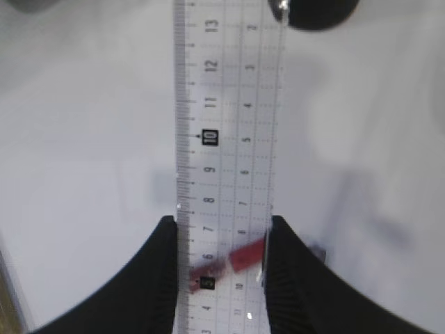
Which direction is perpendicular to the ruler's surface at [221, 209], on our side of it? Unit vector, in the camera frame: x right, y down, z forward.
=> [-0.09, 0.26, -0.96]
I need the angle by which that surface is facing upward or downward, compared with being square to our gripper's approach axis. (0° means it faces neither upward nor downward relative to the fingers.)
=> 11° upward
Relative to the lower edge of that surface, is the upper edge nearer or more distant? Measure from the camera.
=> Nearer
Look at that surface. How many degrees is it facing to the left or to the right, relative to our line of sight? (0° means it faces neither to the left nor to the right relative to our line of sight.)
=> 6° to the left
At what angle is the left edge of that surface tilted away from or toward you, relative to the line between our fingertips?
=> 6° away from me
